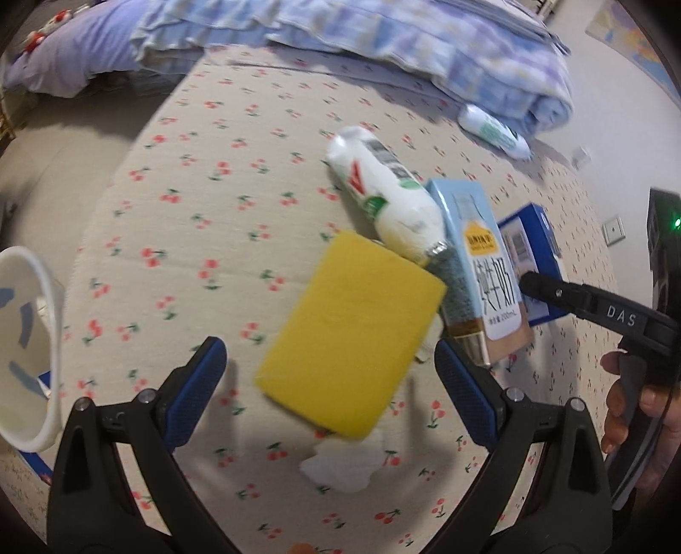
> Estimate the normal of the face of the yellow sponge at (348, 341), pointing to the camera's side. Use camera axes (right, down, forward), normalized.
[0.12, -0.18, -0.98]
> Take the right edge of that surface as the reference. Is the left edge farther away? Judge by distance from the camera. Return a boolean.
false
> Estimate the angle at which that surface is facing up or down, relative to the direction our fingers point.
28° up
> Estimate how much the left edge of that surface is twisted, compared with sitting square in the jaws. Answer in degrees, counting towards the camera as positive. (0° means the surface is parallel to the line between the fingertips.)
4
